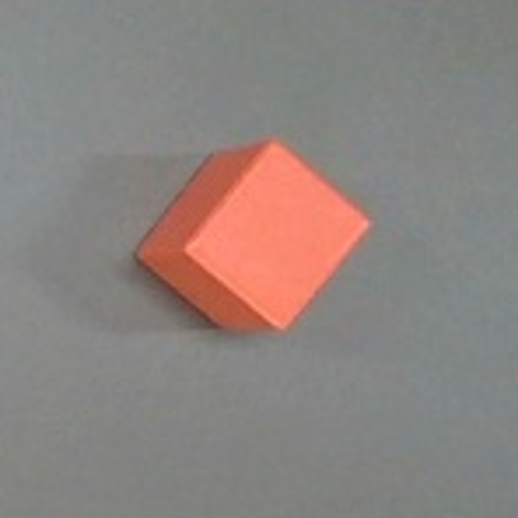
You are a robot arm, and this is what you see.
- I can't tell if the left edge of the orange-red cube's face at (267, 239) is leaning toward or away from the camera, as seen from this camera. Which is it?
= toward
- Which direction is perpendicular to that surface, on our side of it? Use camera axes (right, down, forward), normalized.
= (0.41, 0.06, -0.91)
